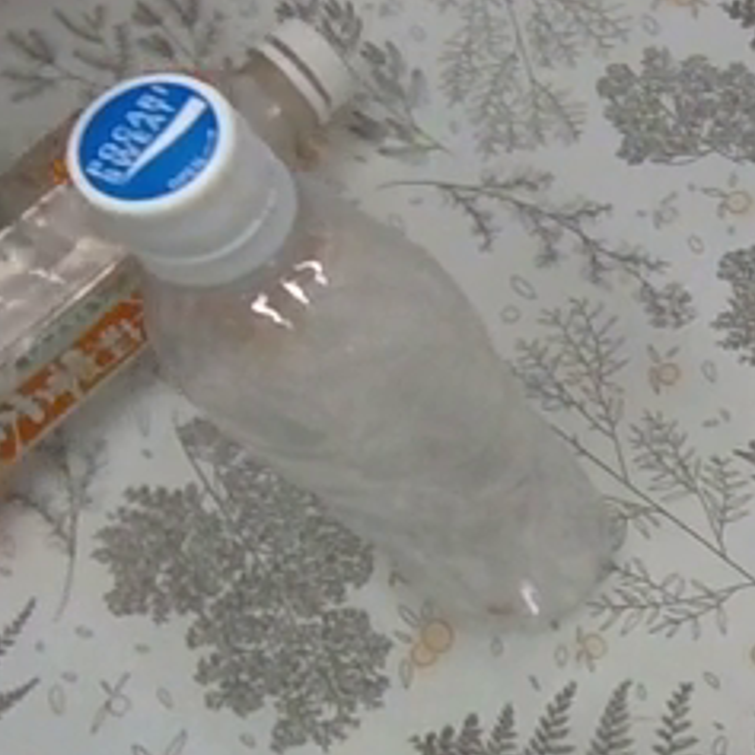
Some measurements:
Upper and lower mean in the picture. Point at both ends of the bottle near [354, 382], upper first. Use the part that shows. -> [88, 107] and [574, 609]
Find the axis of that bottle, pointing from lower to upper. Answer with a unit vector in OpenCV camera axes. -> [-0.46, -0.53, -0.71]
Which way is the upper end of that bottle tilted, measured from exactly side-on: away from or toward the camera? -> Toward.
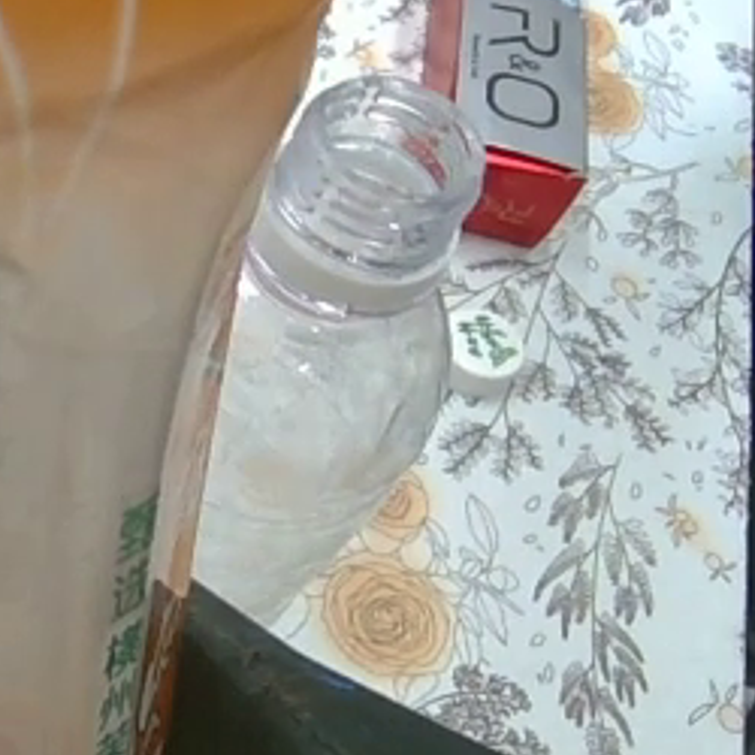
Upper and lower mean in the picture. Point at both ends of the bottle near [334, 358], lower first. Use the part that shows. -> [268, 622] and [402, 78]
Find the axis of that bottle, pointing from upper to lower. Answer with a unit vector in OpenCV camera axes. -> [-0.20, 0.81, 0.55]
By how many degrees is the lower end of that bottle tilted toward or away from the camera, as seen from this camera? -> 35 degrees away.
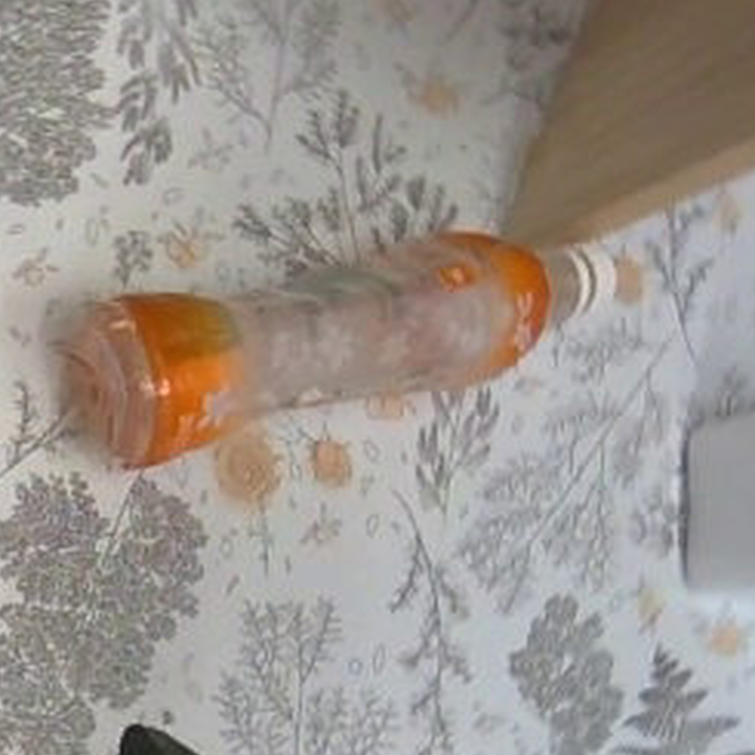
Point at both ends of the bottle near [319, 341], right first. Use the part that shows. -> [613, 274] and [68, 398]
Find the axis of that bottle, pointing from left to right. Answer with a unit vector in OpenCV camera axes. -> [0.78, -0.17, 0.60]
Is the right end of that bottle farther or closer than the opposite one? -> Farther.
